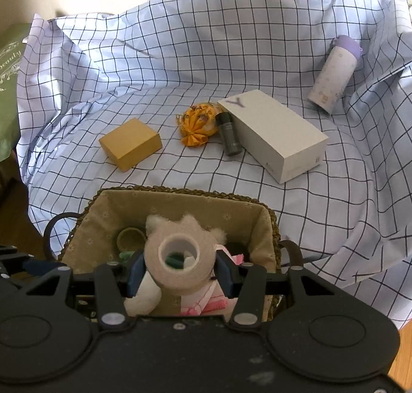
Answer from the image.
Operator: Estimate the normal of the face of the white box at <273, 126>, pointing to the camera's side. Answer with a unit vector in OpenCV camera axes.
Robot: [-0.12, -0.61, -0.78]
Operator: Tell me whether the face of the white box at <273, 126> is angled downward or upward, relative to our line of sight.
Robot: upward
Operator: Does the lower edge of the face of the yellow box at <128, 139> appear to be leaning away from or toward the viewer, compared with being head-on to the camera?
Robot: toward the viewer
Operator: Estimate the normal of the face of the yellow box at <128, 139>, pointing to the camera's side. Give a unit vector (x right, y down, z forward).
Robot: [-0.05, -0.58, -0.81]
